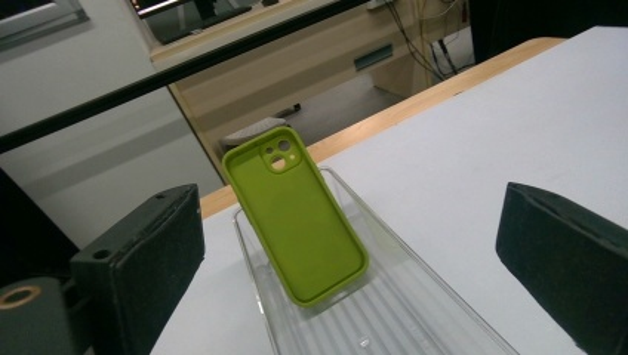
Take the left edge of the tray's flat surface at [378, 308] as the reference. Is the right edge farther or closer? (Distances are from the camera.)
closer
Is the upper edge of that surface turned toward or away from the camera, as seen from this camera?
away
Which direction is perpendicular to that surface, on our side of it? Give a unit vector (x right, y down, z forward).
[-0.30, -0.79, -0.53]
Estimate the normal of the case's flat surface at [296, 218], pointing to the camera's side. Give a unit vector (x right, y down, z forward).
[0.03, -0.28, -0.96]
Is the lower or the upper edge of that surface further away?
upper
